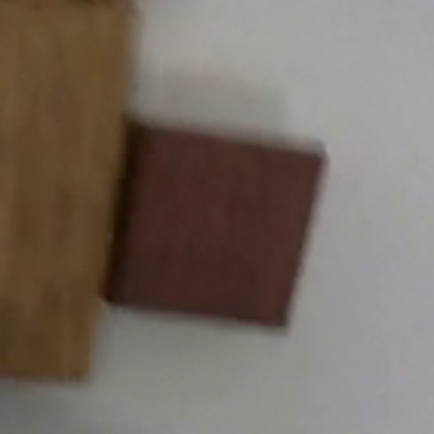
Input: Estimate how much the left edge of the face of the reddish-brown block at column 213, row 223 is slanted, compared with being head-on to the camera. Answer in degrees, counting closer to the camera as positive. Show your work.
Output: Normal (right, down, forward): [0.37, 0.16, -0.92]
Result: 22
